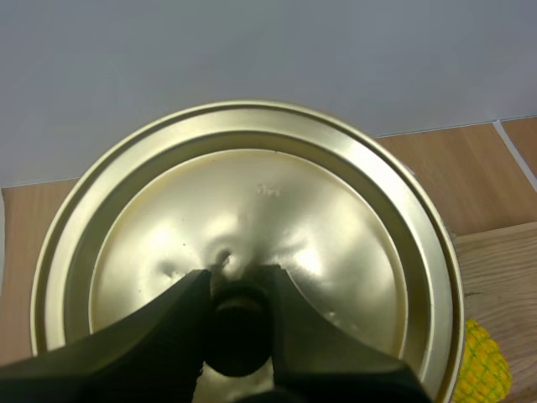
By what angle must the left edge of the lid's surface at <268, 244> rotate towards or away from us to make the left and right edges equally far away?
Turn it towards us by 2°
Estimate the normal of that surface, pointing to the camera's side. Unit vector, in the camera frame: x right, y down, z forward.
x=-0.03, y=-0.08, z=-1.00
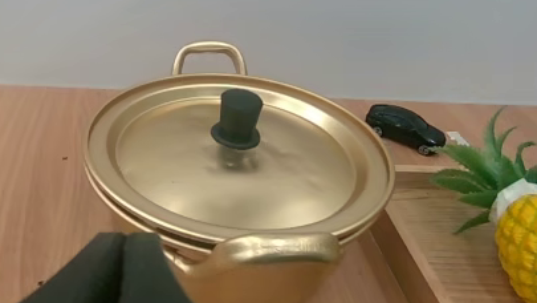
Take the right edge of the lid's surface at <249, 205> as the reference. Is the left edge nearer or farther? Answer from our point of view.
Nearer
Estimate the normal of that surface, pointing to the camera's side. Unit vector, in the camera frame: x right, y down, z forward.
x=0.14, y=-0.85, z=-0.51
